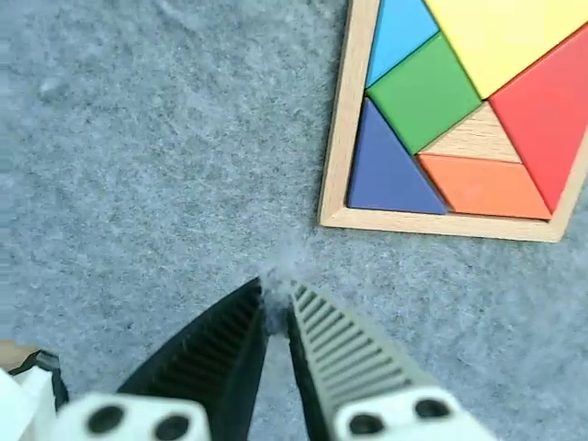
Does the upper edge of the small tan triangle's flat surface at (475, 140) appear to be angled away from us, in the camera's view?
No.
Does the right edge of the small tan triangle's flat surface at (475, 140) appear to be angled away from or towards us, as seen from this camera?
Away.
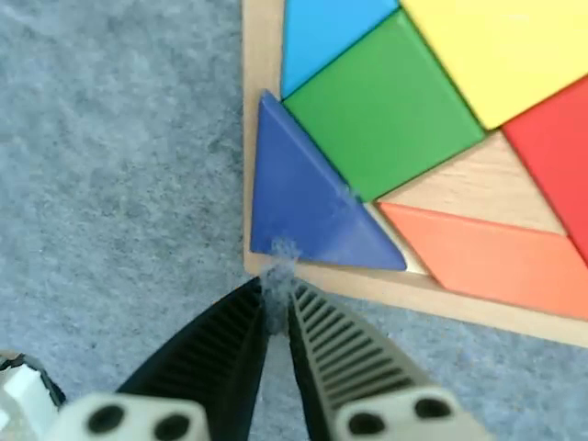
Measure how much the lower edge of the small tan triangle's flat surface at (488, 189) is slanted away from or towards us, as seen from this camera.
27 deg away.
